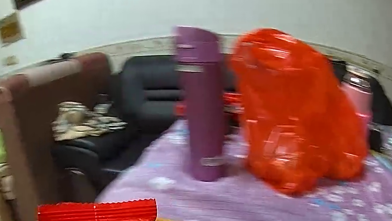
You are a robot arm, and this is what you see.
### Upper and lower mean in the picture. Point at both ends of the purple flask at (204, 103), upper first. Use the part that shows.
(195, 26) and (207, 181)

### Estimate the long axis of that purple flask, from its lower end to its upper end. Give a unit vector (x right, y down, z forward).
[-0.05, -0.97, -0.26]

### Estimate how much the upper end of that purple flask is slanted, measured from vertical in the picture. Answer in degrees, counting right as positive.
-4

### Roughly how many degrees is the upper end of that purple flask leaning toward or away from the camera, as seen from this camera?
15 degrees toward

